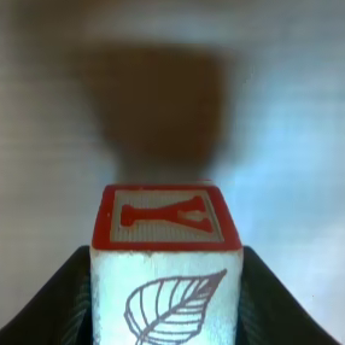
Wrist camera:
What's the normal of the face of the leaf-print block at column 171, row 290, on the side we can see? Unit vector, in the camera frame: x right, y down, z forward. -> (0.04, 0.34, -0.94)
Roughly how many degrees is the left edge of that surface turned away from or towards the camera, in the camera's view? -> Towards by 2 deg
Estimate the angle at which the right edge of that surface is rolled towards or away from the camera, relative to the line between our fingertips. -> Away by 1 deg
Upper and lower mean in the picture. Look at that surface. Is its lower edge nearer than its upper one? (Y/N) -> N
